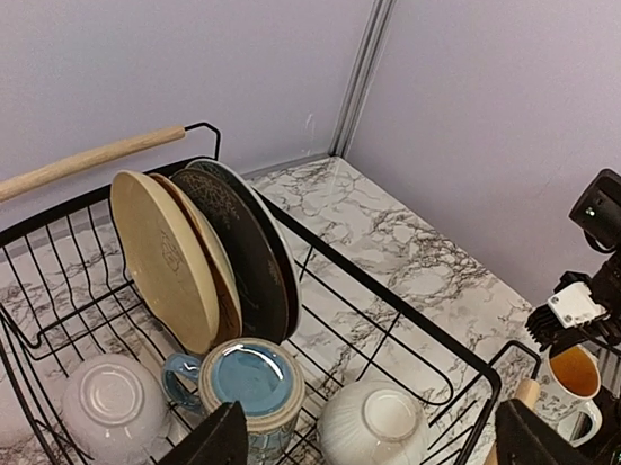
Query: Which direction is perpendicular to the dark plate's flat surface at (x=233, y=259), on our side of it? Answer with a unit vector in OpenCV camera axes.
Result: (-0.57, 0.33, -0.75)
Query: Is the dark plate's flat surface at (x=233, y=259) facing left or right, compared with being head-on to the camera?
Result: Left
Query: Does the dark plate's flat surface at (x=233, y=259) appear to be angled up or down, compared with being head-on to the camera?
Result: Down
